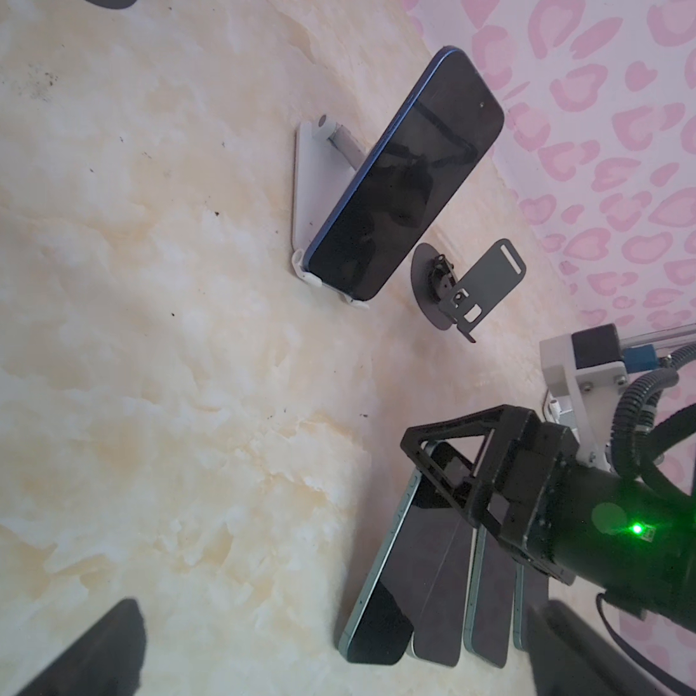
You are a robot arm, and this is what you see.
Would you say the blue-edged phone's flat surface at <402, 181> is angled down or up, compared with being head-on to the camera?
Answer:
Down
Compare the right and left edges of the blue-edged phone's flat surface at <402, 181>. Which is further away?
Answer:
The right edge
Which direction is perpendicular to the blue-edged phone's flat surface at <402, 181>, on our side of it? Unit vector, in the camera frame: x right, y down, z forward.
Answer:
x=0.41, y=0.64, z=-0.65
